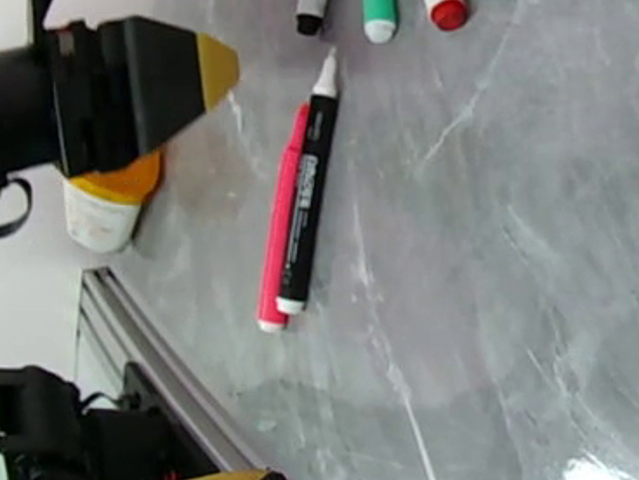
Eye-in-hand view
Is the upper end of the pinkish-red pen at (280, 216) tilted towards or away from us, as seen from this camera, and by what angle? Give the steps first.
Ends: upper (302, 102); lower (264, 331)
Axis, lower to upper (right, down, forward): x=0.18, y=-0.98, z=-0.07
Result: 3° towards us.
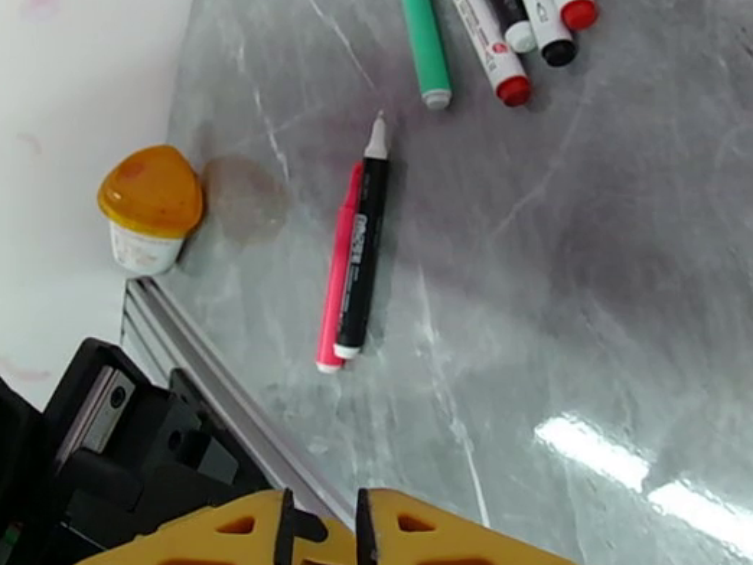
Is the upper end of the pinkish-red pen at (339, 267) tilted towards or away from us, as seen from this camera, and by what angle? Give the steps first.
Ends: upper (356, 161); lower (321, 372)
Axis, lower to upper (right, down, forward): x=0.17, y=-0.97, z=-0.15
Result: 8° towards us.
